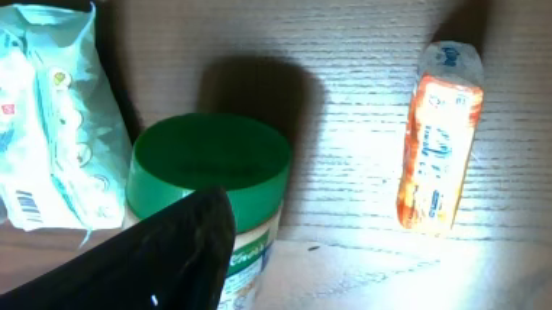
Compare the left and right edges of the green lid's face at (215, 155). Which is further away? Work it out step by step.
Normal (right, down, forward): x=0.19, y=-0.78, z=-0.59
Result: Right

